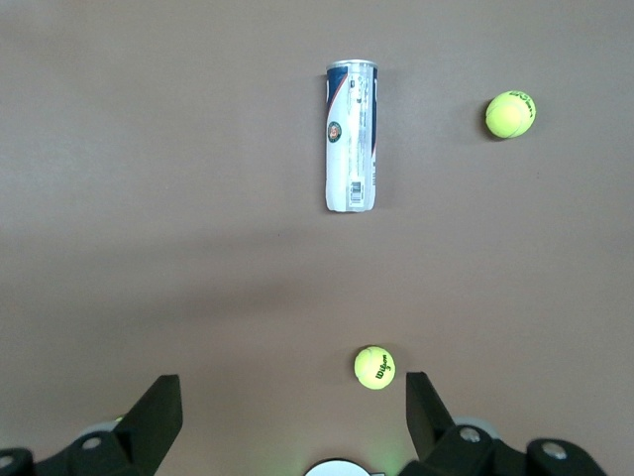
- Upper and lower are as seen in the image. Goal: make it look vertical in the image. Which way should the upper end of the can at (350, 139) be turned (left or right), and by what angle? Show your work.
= Ends: upper (348, 60); lower (353, 211)
Result: turn it 2° right
